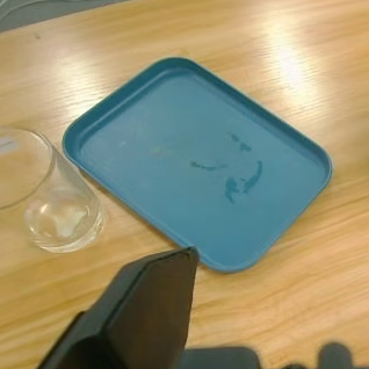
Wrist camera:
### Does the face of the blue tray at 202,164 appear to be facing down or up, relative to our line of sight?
Up.

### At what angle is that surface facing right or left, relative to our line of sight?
15 deg left.

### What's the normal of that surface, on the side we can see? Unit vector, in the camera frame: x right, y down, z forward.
[-0.26, -0.54, -0.80]

